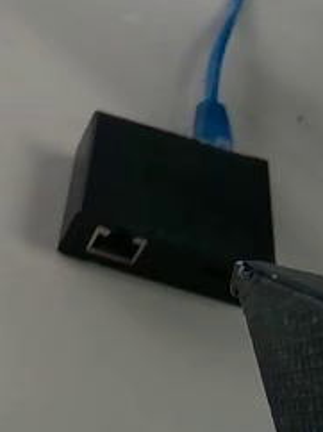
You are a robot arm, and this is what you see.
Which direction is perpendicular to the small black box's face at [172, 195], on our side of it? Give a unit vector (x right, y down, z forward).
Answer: [0.42, -0.60, -0.68]
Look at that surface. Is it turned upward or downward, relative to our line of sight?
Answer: Upward
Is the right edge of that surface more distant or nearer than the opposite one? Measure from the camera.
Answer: More distant
